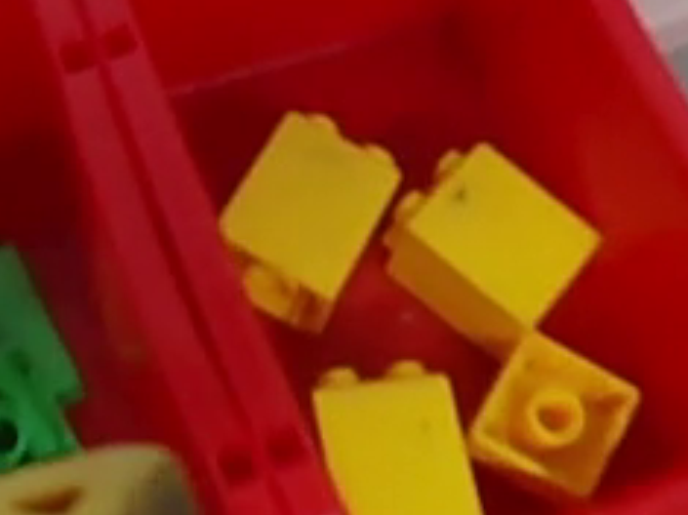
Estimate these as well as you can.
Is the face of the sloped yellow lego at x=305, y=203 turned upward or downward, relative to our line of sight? Upward
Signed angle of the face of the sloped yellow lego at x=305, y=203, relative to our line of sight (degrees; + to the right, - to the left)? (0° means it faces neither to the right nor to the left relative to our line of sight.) 10
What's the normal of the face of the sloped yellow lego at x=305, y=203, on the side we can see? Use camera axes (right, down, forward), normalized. (0.18, -0.33, -0.93)
